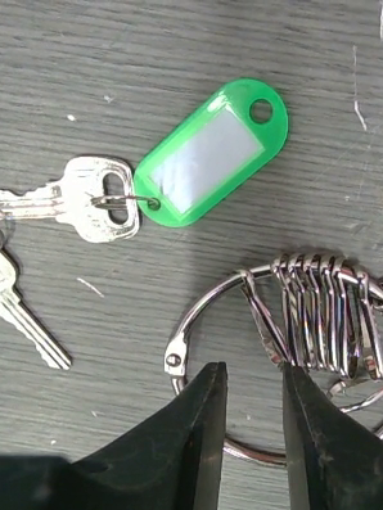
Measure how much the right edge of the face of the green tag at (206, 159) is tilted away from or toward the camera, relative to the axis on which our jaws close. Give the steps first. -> Normal (right, down, forward): (-0.16, 0.35, -0.93)
Line between the fingertips: (0.99, -0.01, -0.14)
Result: toward by 2°
